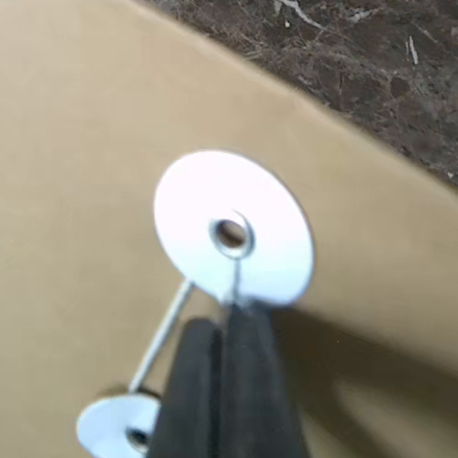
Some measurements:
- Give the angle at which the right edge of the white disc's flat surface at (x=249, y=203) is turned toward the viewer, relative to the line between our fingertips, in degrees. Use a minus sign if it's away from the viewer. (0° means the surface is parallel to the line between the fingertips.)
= 27
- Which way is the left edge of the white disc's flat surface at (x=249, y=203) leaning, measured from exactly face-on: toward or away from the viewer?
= Away.
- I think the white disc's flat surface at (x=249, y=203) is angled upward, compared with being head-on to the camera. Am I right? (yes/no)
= No.
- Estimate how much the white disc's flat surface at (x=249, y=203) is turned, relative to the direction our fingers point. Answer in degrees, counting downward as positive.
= -7
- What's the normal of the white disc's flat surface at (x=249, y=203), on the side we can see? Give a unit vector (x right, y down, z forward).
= (-0.45, 0.55, -0.70)
